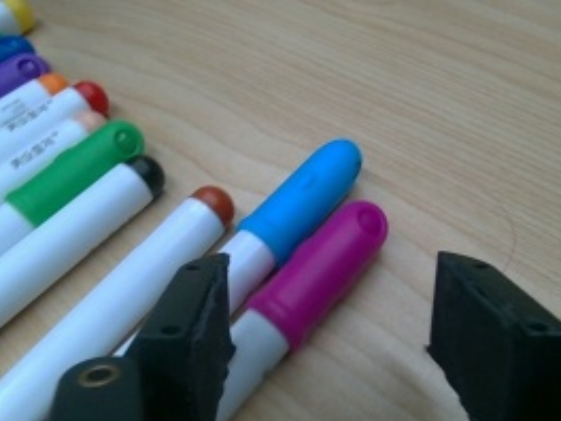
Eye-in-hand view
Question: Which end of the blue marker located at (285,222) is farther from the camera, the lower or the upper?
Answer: the upper end

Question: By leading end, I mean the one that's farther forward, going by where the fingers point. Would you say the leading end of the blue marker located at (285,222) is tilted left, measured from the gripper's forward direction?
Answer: no

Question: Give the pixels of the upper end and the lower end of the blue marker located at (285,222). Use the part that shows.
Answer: (354,144) and (217,298)

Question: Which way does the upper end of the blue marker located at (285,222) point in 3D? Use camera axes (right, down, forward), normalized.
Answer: (0.61, -0.67, 0.41)

